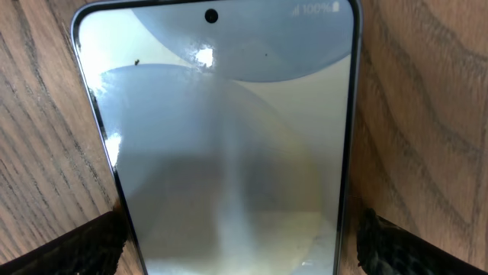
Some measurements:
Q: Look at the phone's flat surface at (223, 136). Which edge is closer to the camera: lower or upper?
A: the upper edge
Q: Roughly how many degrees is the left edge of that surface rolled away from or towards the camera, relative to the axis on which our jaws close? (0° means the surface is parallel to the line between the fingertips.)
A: 0°
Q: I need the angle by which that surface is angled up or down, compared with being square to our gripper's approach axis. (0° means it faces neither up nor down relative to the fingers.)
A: 3° up
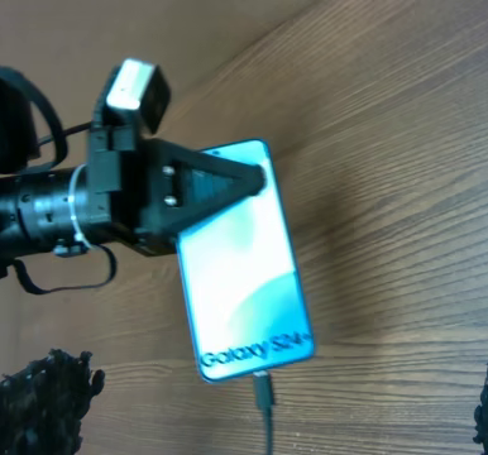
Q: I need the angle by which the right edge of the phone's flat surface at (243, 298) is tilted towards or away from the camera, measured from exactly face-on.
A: 8° towards the camera
